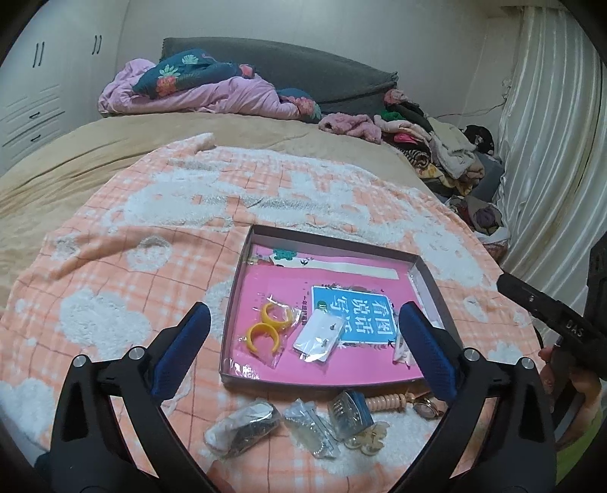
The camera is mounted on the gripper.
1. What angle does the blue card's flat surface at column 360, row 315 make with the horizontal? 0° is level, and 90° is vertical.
3 degrees
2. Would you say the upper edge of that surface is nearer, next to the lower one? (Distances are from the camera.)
no
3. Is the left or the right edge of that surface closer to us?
the left edge
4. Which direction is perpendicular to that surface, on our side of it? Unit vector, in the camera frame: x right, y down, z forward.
[0.27, -0.72, -0.64]
